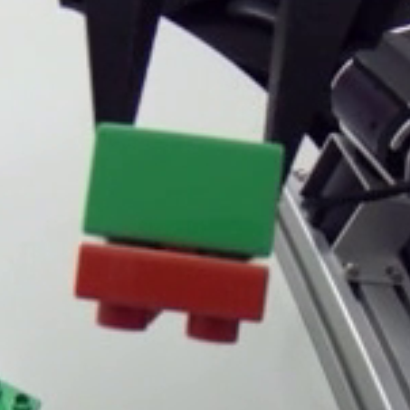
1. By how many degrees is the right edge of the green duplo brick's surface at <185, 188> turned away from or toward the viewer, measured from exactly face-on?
Toward by 3°.
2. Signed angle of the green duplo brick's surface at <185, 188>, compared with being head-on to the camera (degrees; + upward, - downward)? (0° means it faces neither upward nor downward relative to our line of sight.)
6
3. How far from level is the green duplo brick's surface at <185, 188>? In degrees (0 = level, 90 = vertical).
52°.
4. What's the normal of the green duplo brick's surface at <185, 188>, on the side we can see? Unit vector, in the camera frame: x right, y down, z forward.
x=-0.01, y=-0.08, z=-1.00
